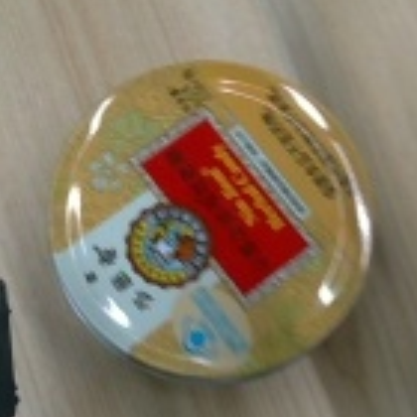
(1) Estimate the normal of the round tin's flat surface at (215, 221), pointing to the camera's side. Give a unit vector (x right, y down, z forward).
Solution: x=0.07, y=-0.28, z=-0.96
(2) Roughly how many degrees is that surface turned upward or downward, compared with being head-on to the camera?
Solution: Up by 15°.
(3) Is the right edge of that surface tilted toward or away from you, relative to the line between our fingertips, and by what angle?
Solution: 0°.
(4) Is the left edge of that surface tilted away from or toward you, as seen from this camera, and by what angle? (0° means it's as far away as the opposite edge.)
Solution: Toward by 5°.
